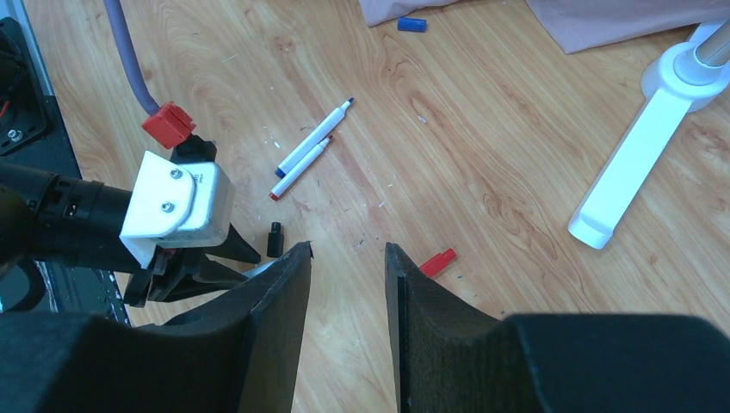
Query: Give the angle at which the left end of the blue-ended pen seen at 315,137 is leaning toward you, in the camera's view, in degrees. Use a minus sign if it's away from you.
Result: 10
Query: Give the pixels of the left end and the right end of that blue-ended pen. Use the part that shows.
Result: 277,175 and 354,99
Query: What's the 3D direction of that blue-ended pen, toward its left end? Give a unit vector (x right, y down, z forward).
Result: x=-0.68, y=0.72, z=-0.14
